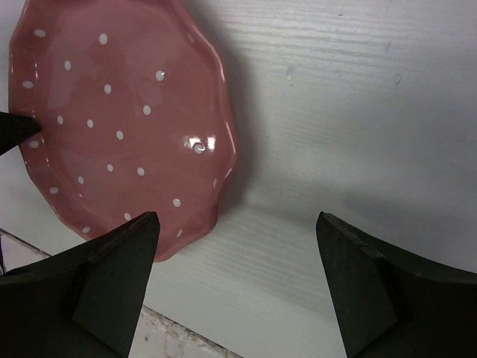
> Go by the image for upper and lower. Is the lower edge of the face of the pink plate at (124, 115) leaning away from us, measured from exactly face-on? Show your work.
Normal (right, down, forward): [-0.40, 0.27, -0.88]
Result: Yes
